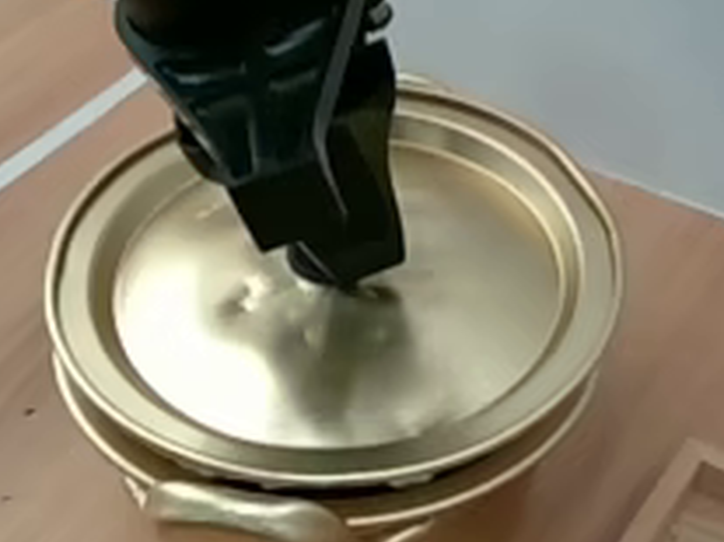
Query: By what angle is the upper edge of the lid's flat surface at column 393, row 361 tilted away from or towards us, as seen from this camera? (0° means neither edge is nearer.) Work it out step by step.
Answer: Normal (right, down, forward): (-0.04, -0.75, -0.66)
Result: 45 deg away from us
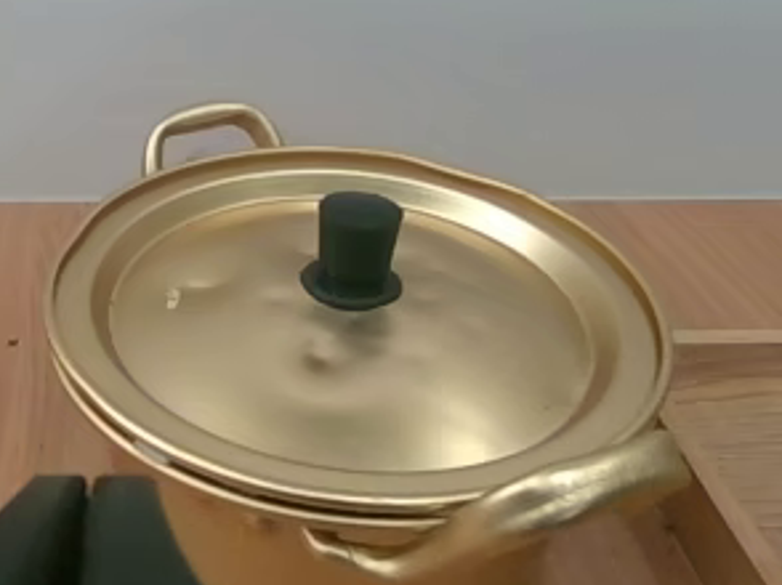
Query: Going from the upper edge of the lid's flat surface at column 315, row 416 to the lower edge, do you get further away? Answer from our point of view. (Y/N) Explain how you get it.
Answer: Normal (right, down, forward): (0.11, -0.82, -0.56)
Result: N
